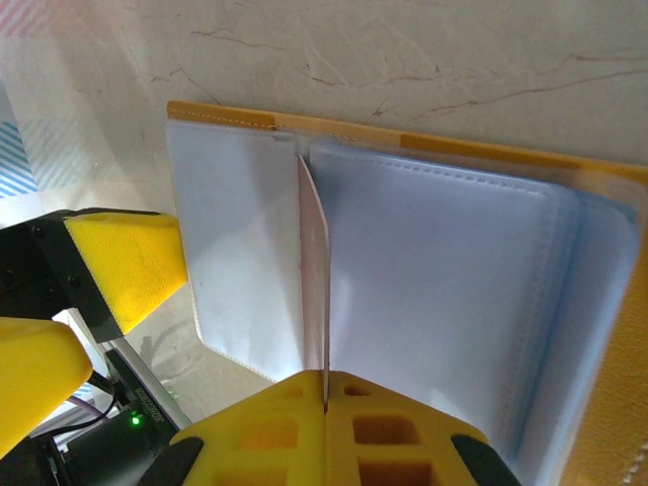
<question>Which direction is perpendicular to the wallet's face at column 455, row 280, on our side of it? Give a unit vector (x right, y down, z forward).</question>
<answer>x=-0.66, y=0.30, z=-0.69</answer>
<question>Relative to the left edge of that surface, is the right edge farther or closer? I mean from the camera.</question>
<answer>Closer.</answer>
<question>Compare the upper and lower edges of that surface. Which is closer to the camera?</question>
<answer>Upper.</answer>
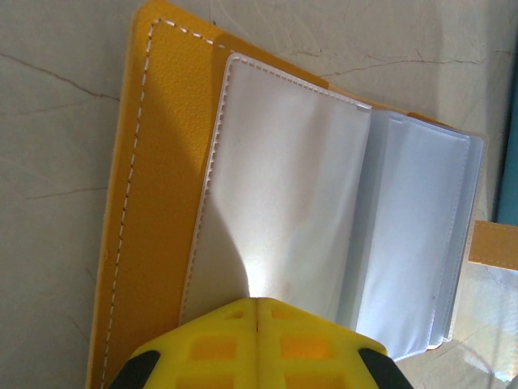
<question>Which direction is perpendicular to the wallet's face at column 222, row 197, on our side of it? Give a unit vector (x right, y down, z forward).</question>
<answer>x=0.52, y=0.16, z=-0.84</answer>
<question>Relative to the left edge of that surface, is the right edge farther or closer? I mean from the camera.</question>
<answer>Farther.</answer>
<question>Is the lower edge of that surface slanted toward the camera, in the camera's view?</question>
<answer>Nope.</answer>
